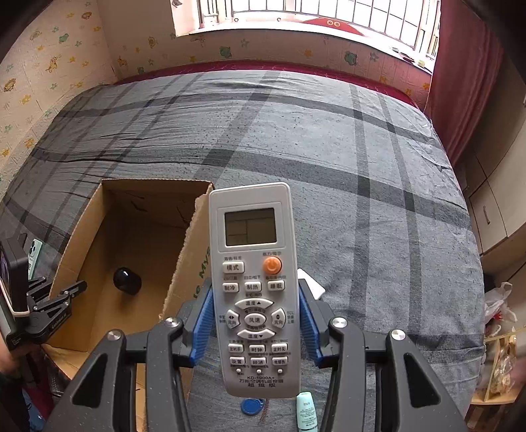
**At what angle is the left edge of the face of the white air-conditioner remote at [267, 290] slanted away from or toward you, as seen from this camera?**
Away from me by 2°.

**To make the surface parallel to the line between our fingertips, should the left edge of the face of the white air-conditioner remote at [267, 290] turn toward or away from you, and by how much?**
Turn it toward me by 5°.

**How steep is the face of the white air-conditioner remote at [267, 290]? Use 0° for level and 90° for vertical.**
19°.

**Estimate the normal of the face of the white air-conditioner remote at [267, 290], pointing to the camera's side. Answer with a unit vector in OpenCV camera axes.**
(-0.06, -0.24, -0.97)

